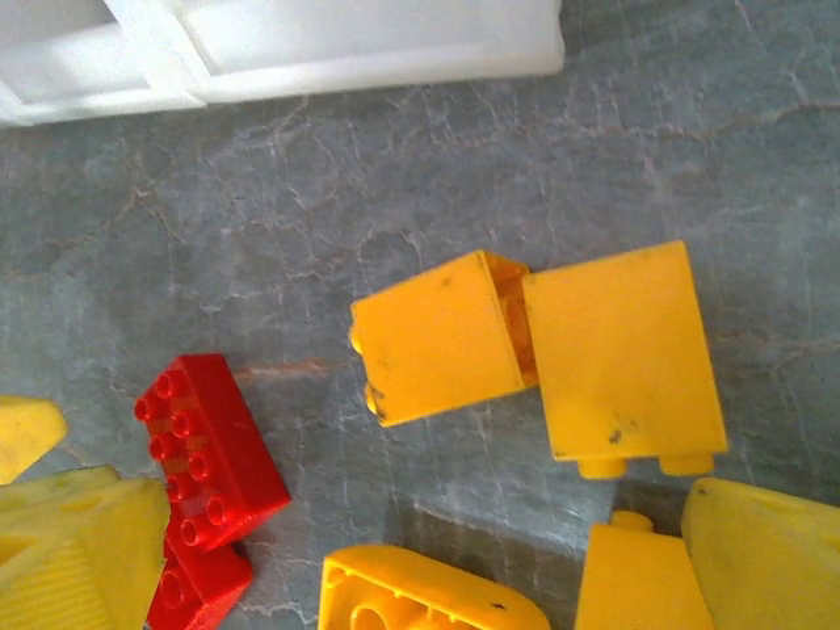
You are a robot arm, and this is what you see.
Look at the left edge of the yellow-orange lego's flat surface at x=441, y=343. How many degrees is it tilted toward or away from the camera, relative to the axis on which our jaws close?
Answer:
Away by 29°.
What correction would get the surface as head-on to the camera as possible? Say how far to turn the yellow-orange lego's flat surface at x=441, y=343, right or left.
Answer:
Turn it right by 28°.
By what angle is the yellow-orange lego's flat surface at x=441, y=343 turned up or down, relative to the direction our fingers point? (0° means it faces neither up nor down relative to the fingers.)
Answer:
Up by 28°.
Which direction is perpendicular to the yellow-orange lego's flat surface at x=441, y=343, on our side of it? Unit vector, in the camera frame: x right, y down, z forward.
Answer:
(-0.50, -0.02, -0.87)
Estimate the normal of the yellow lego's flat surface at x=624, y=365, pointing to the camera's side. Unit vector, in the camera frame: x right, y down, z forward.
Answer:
(-0.49, -0.02, -0.87)
